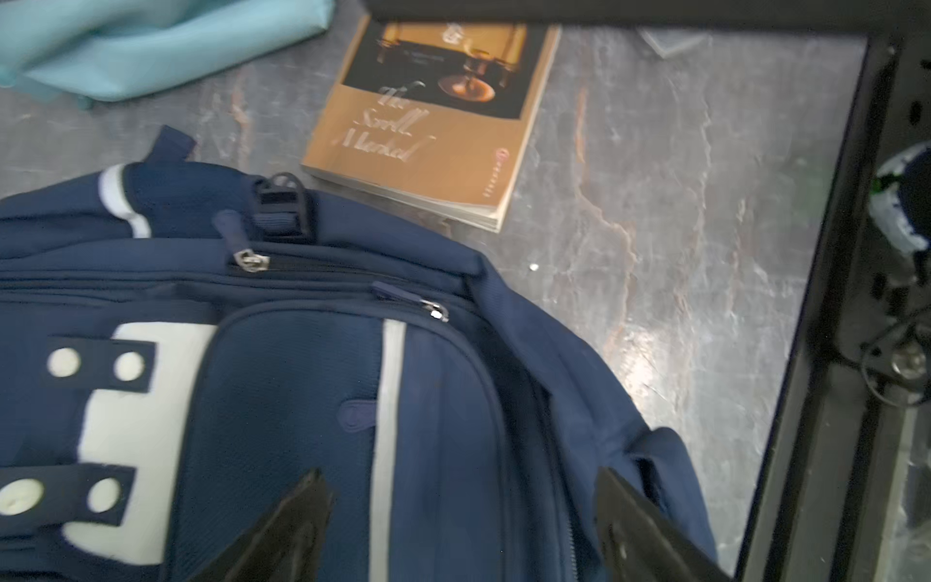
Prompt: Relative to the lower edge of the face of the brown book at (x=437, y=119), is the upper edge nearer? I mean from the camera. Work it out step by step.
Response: Normal (right, down, forward): (-0.13, -0.26, -0.96)
Result: No

